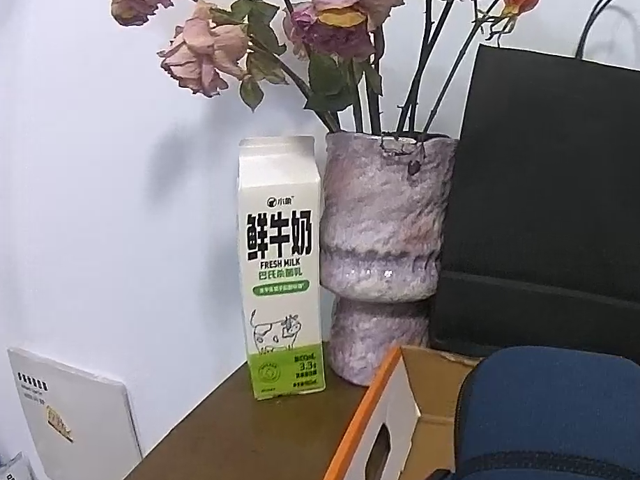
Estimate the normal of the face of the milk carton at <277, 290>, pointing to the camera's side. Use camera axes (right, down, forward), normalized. x=0.17, y=0.21, z=-0.96
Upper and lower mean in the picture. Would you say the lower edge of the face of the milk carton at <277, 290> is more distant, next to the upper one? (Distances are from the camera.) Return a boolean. true
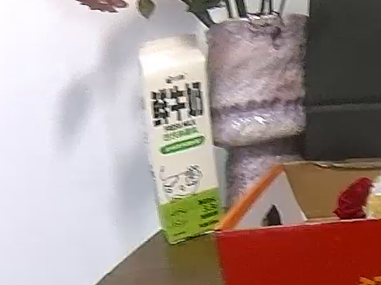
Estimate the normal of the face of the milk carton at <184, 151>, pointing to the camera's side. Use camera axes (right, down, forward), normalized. x=0.18, y=0.04, z=-0.98
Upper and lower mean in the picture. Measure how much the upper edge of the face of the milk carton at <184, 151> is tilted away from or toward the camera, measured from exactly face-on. toward the camera by 3°
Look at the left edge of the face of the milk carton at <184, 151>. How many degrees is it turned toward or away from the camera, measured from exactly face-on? toward the camera by 10°
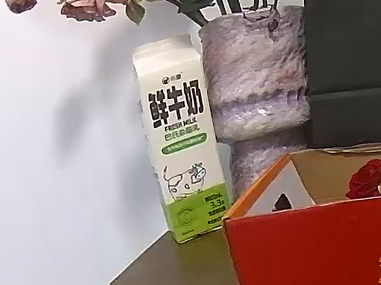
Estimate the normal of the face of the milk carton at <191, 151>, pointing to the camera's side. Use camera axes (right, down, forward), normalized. x=0.17, y=0.01, z=-0.99
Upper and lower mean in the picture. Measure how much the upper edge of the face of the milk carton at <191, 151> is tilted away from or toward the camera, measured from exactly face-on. toward the camera by 1°
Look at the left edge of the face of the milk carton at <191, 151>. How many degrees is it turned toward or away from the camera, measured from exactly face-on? toward the camera by 10°
